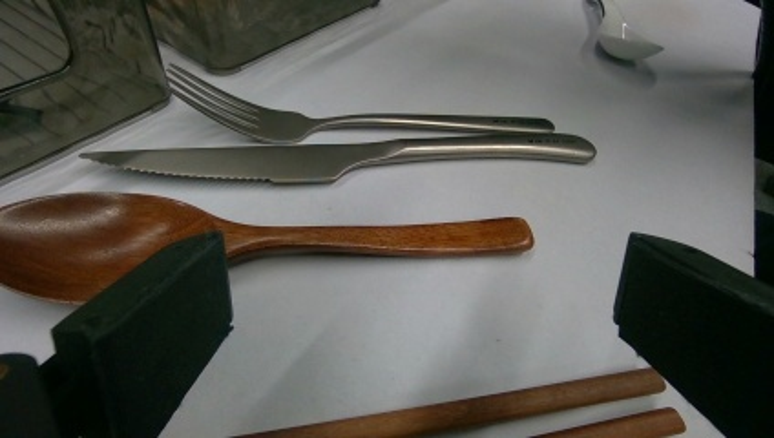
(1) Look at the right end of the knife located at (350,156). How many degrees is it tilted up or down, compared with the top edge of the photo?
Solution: up by 4°
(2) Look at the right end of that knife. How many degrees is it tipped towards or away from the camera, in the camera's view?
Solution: away from the camera by 16°
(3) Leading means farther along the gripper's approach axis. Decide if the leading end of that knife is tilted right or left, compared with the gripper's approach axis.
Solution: right
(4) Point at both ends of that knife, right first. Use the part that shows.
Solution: (594,141) and (84,173)
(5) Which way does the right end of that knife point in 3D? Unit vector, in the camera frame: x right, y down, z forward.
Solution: (0.96, -0.10, 0.27)
